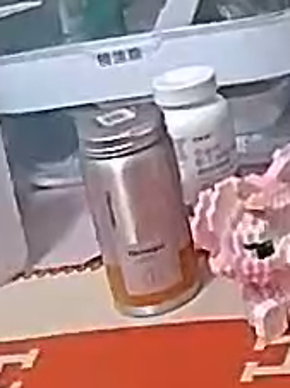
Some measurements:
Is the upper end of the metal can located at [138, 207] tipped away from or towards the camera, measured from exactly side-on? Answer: towards the camera
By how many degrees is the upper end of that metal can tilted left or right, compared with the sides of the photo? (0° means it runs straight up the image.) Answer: 12 degrees left
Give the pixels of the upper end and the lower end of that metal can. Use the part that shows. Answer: [116, 101] and [161, 312]
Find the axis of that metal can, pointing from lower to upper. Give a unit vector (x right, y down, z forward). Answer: [-0.21, -0.92, -0.32]
